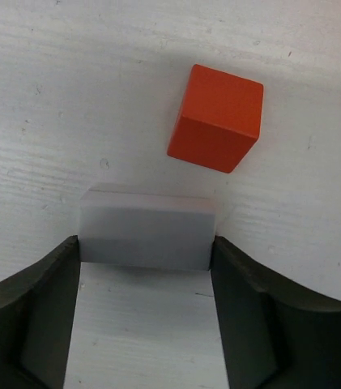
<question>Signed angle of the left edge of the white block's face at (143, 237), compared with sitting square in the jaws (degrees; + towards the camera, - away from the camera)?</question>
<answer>-4</answer>
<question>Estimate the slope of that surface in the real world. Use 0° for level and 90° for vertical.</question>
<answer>6 deg.</answer>
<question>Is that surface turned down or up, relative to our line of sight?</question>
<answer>Down.</answer>
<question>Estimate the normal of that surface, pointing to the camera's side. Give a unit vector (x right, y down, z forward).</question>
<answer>(-0.01, 0.22, -0.98)</answer>
